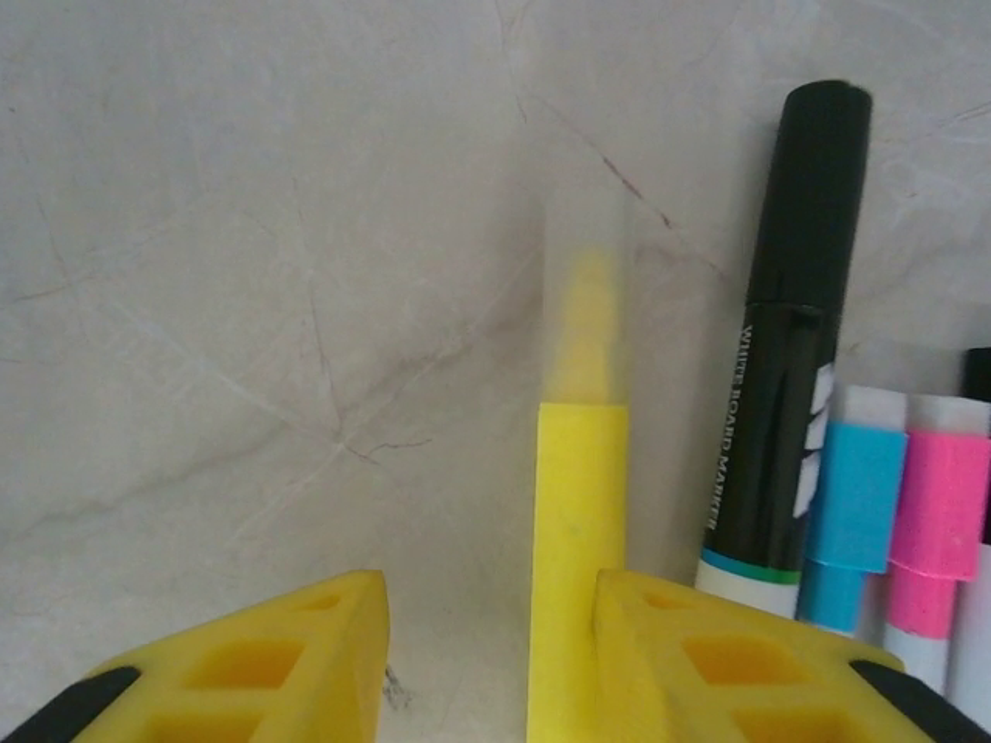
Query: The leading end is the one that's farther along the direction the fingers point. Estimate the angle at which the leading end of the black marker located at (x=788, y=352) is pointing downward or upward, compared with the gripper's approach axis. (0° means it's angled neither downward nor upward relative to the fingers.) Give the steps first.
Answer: Ends: upper (x=831, y=80); lower (x=747, y=605)
Axis, lower to upper (right, down, forward): [0.18, -0.98, 0.04]
Fingers: [-0.02, -0.44, 0.90]
Result: Up by 62°.
